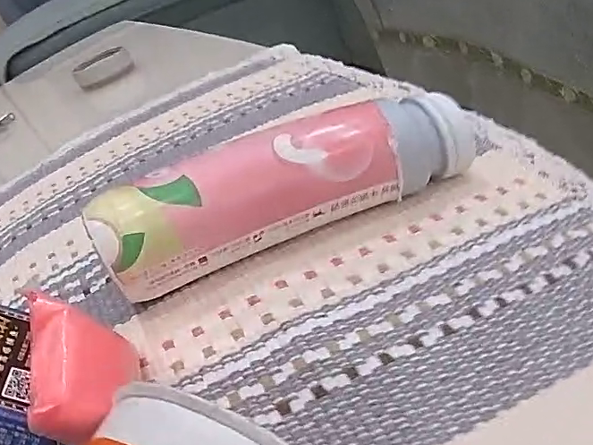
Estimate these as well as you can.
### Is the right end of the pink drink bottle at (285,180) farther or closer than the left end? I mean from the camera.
Farther

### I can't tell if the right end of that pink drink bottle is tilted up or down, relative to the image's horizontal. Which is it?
Up

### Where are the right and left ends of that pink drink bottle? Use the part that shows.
(471,120) and (104,265)

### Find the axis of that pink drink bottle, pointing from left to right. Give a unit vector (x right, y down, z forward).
[0.88, -0.41, 0.23]

